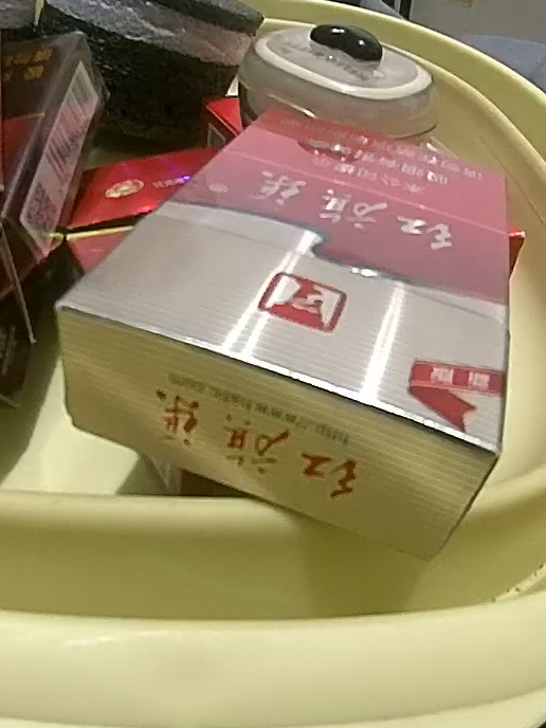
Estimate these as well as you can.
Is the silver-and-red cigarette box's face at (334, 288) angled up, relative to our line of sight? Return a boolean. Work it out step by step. Normal (right, down, forward): (0.12, -0.72, -0.68)
Result: True
